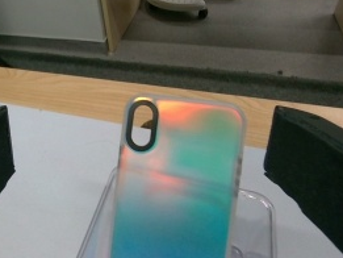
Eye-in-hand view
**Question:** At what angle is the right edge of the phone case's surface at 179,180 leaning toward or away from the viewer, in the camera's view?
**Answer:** Toward by 4°.

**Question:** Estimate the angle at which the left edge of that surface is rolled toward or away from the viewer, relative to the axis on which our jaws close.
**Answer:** Away by 17°.

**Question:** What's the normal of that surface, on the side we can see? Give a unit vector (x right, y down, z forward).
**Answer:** (-0.08, 0.06, -0.99)

